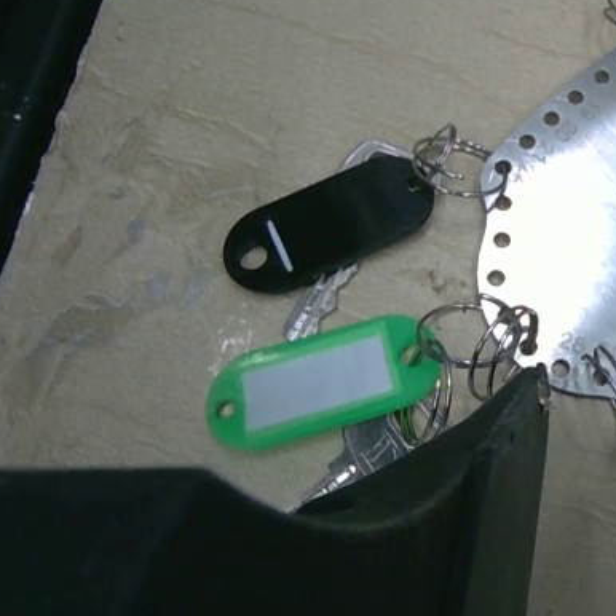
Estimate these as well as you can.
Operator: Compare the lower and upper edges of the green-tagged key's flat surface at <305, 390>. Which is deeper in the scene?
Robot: the upper edge
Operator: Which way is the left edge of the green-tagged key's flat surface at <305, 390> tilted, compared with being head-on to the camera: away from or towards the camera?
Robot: away from the camera
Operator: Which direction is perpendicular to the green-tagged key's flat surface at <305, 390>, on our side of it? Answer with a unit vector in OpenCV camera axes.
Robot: (-0.23, -0.28, -0.93)
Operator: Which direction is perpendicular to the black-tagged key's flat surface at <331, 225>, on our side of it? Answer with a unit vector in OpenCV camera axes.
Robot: (-0.24, -0.24, -0.94)
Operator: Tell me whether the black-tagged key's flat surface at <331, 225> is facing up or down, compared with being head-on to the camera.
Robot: up
